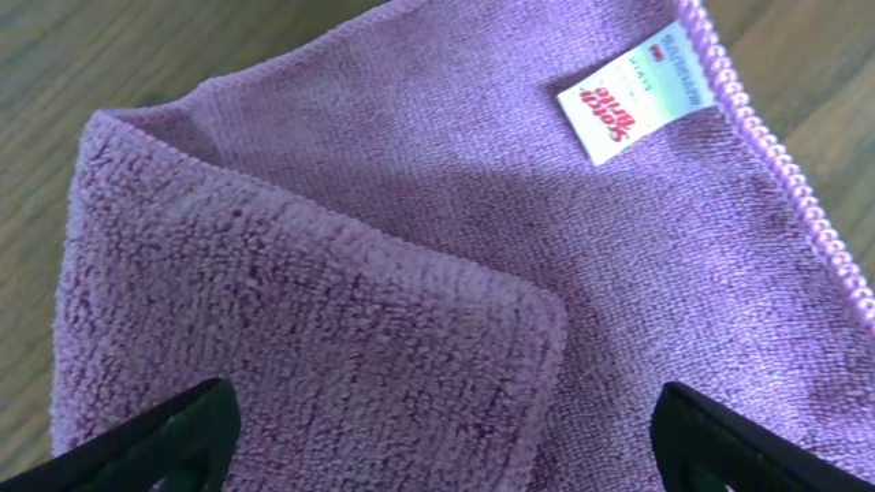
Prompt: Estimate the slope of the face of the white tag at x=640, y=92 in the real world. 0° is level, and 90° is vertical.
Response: 7°

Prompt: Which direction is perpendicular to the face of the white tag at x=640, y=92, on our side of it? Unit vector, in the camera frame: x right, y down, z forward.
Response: (-0.10, -0.02, -0.99)

